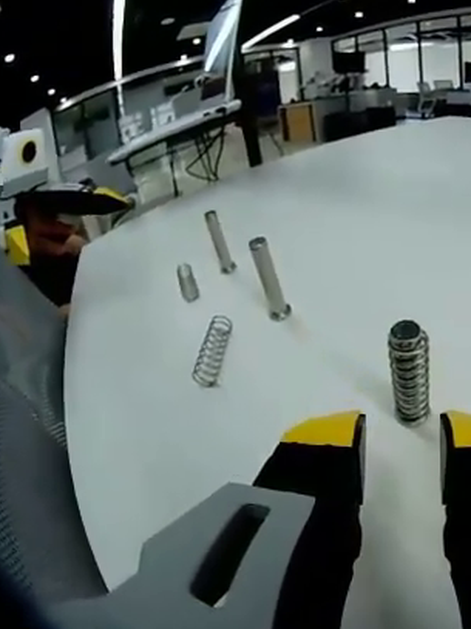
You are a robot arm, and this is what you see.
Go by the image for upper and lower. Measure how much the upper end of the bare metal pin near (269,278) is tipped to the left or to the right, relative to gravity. 1 deg left
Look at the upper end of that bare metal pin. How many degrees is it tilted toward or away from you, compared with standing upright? 1 deg toward
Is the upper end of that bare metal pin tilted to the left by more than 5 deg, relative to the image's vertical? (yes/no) Yes
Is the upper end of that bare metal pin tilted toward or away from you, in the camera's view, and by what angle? 31 deg toward
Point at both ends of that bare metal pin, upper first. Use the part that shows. (255,237) and (283,319)
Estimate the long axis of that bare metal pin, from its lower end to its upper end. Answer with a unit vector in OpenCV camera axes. [-0.35, -0.75, -0.56]
